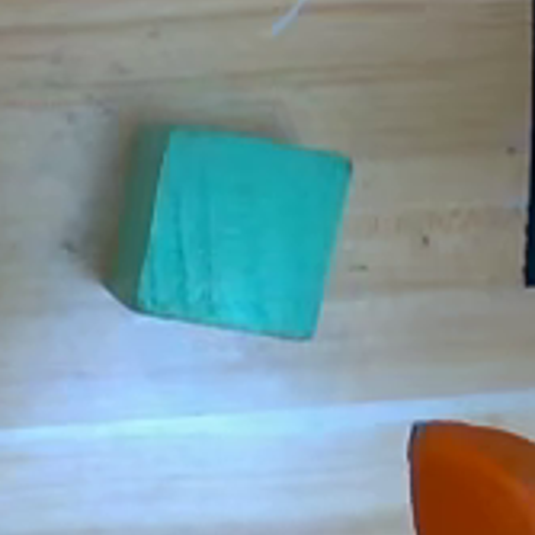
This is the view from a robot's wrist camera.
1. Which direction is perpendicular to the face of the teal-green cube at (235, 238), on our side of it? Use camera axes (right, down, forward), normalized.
(0.25, 0.09, -0.96)
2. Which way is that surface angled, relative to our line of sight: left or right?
right
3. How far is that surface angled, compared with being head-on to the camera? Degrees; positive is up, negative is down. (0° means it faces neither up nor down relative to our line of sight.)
-4
